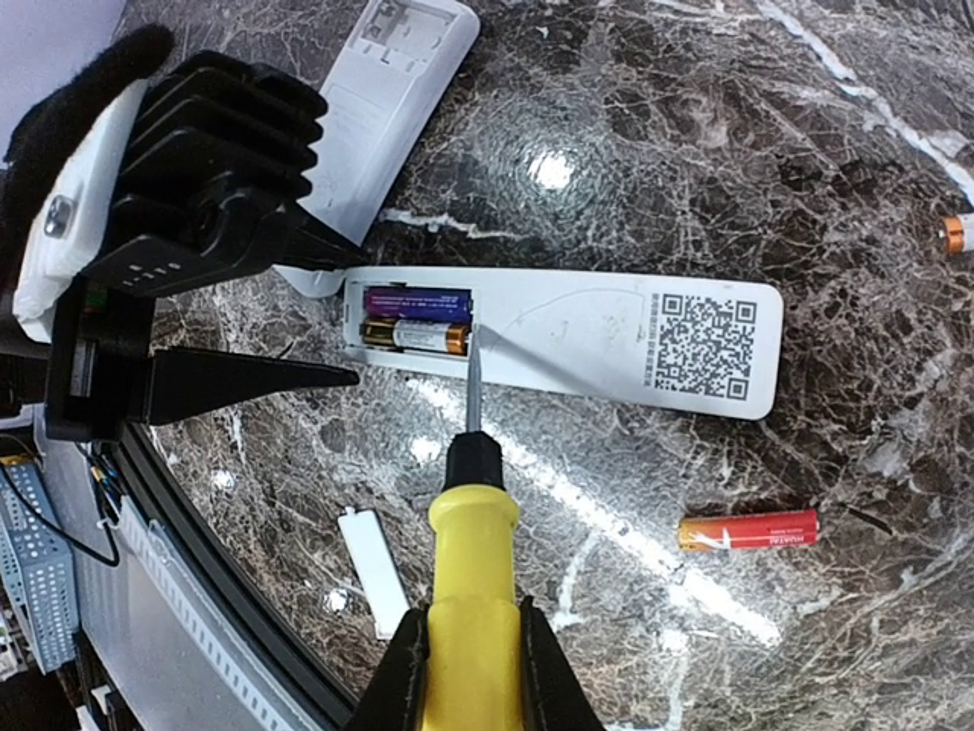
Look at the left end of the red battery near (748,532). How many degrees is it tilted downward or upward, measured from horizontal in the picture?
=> 3 degrees down.
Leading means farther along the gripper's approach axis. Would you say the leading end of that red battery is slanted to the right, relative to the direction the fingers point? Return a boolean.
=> False
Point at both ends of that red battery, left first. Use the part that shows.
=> (679,535) and (818,527)
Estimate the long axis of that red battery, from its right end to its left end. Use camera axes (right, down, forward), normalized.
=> (-0.87, 0.11, 0.47)
